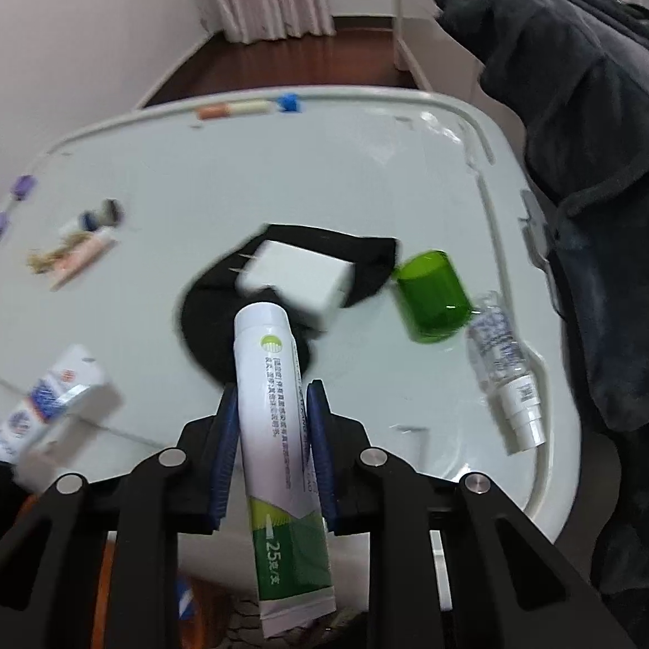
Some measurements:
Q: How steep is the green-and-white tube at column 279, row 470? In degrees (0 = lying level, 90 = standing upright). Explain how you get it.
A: Ends: upper column 259, row 301; lower column 300, row 633
Axis, lower to upper (right, down, forward): [-0.19, -0.82, 0.55]
Up: [-0.06, -0.45, -0.89]
Result: 6 deg.
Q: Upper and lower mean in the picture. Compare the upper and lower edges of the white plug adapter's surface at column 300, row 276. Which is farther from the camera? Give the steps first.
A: Normal (right, down, forward): [-0.05, -0.55, -0.83]
Result: Upper.
